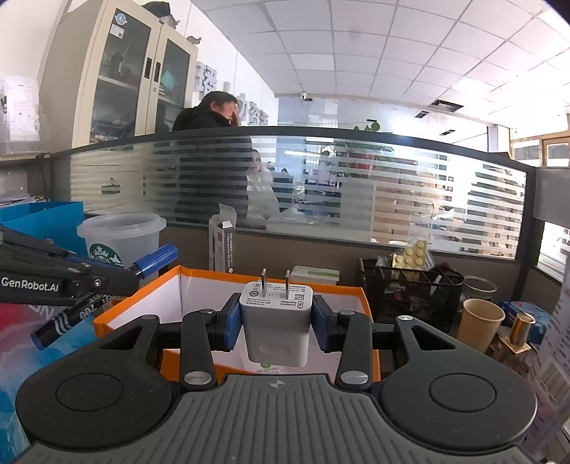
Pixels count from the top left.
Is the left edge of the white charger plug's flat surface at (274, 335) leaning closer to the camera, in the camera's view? no
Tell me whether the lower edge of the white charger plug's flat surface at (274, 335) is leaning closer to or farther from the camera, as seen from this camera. farther
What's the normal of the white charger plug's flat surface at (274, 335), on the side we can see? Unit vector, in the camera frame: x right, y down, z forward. [-0.11, 0.36, -0.93]
